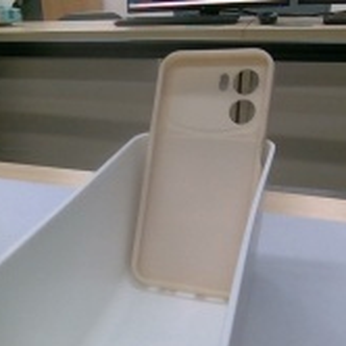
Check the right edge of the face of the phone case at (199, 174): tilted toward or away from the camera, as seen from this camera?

toward the camera

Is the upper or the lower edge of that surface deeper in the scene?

the upper edge

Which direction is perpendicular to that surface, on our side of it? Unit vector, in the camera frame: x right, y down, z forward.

x=-0.23, y=-0.23, z=-0.95

